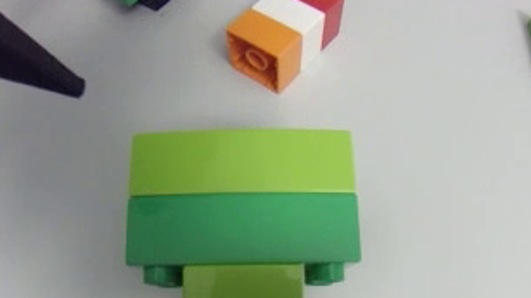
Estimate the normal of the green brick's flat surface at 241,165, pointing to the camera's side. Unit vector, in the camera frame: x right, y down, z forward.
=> (0.03, -0.39, -0.92)
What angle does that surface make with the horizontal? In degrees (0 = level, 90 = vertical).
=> 5 degrees.
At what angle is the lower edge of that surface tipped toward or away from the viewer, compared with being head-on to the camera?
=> 21 degrees toward.
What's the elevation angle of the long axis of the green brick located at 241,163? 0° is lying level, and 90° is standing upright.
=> 3 degrees.
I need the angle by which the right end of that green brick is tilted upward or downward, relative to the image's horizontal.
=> 2 degrees up.
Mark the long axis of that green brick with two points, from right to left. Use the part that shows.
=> 353,161 and 129,170
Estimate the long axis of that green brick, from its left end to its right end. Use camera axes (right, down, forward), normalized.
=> (1.00, -0.03, 0.05)
